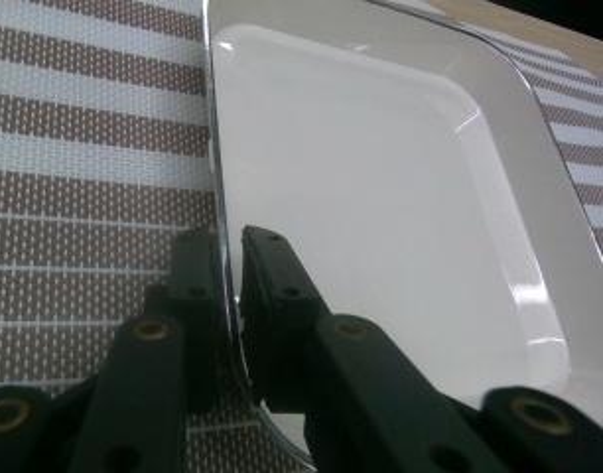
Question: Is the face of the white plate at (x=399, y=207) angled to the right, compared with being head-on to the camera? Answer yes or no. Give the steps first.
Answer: Normal (right, down, forward): (0.56, -0.33, -0.76)
Result: Yes

